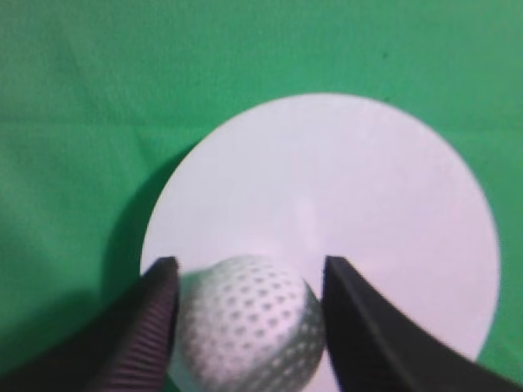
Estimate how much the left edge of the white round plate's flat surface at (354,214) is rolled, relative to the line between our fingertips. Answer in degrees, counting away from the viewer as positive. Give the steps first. Normal (right, down, forward): [-0.01, 0.05, -1.00]
Line between the fingertips: [1.00, 0.01, 0.03]
Result: 2
